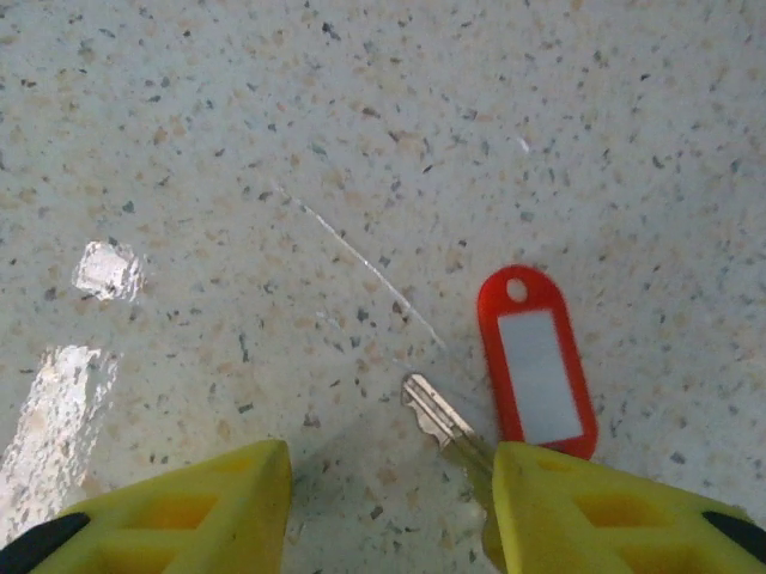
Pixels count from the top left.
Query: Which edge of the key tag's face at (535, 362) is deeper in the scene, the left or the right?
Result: Right.
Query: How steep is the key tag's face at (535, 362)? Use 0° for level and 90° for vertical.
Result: 1°.
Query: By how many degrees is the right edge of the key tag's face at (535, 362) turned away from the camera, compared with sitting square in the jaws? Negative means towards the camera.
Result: 10
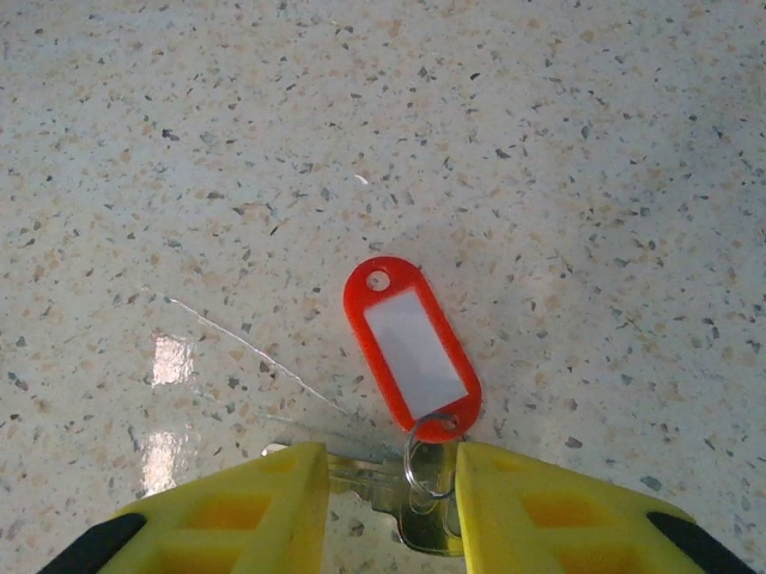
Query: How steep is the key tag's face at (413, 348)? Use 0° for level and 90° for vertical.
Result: 2°.
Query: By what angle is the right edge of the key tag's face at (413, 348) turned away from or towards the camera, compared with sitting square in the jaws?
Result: 0°.
